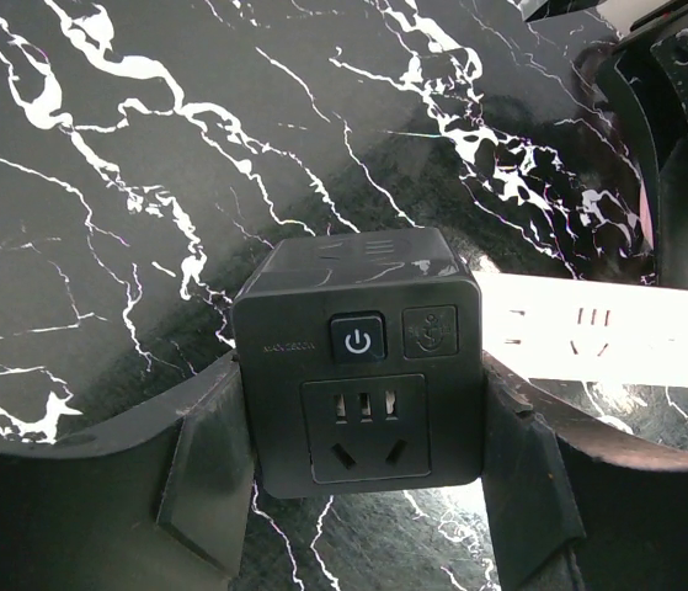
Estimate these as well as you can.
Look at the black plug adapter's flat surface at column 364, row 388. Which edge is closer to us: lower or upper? upper
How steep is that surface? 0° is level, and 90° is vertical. 30 degrees
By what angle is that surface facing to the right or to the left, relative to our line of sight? left by 1 degree
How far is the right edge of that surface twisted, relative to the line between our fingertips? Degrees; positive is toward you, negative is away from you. 0
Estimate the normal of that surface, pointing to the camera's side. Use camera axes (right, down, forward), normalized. x=-0.06, y=0.26, z=-0.96
